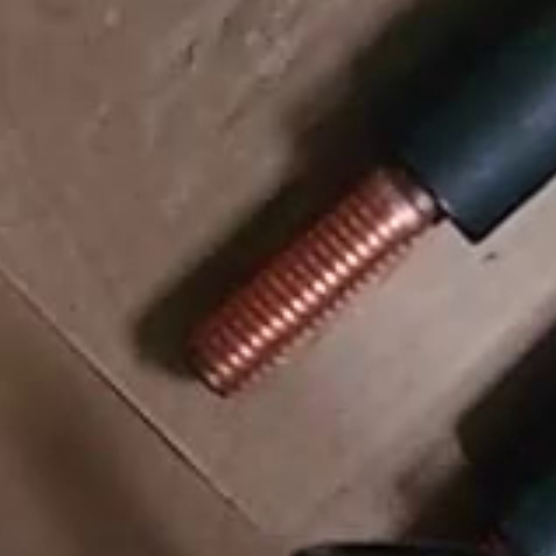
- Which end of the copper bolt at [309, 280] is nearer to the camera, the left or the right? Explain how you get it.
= Ends: right [420, 184]; left [198, 376]
Axis, left to right (right, down, forward): x=0.74, y=-0.64, z=-0.22
Result: the right end
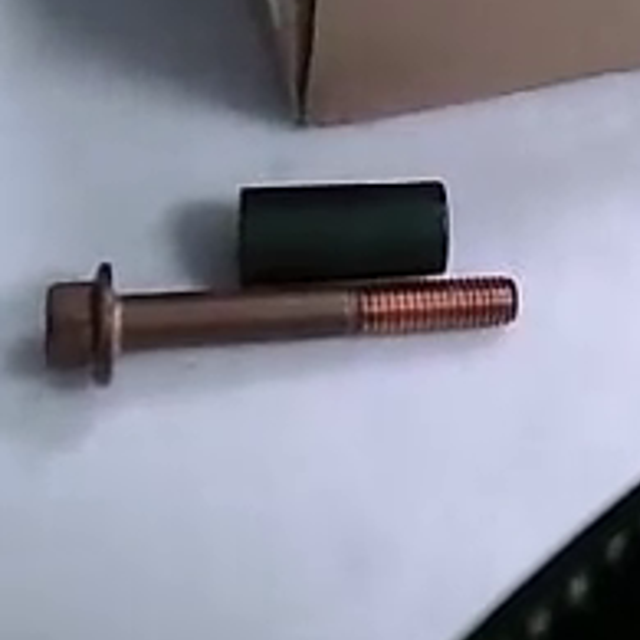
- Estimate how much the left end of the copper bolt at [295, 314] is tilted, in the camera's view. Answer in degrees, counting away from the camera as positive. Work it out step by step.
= Ends: left [47, 327]; right [517, 302]
Axis, right to left (right, down, forward): x=-1.00, y=0.03, z=-0.09
Result: -4
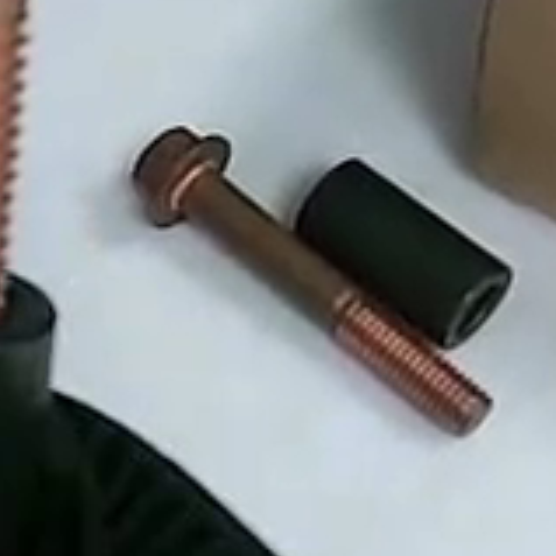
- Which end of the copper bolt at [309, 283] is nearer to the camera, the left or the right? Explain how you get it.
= Ends: right [479, 425]; left [147, 148]
Axis, left to right (right, down, forward): x=0.72, y=0.62, z=-0.30
Result: the right end
